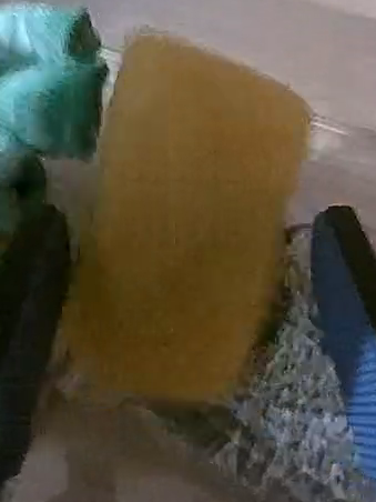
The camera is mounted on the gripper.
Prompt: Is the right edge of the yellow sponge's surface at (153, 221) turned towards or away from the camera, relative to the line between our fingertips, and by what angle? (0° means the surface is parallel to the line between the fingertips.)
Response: 3° away.

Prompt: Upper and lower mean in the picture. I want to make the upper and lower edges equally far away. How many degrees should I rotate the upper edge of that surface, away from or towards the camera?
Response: Turn it 7° towards the camera.

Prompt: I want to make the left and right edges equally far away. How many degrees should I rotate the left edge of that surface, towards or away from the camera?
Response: 0°.

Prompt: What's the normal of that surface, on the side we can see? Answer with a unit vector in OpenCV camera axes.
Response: [0.06, -0.08, -1.00]

